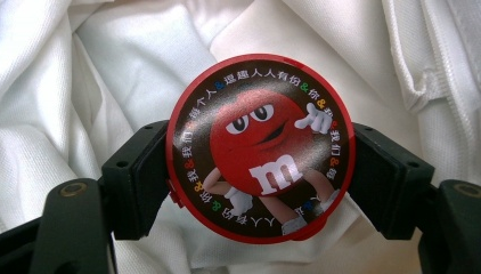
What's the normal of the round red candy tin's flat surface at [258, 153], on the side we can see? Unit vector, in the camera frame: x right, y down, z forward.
[0.01, -0.03, -1.00]
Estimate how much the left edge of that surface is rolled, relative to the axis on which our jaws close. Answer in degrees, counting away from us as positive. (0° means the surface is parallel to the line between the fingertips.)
0
